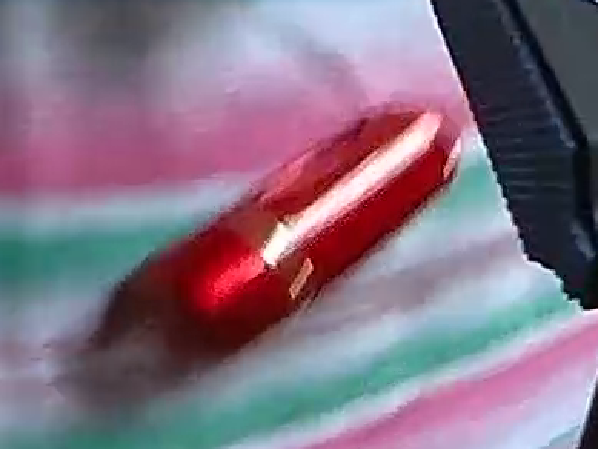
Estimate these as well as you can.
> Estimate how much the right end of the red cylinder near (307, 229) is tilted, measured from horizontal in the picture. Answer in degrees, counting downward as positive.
-37
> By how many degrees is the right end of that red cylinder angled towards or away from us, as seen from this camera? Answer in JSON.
{"direction": "away", "degrees": 27}
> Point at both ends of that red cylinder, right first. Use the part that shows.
(445, 117) and (161, 331)
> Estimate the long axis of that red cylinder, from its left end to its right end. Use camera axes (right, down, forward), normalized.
[0.70, -0.56, 0.44]
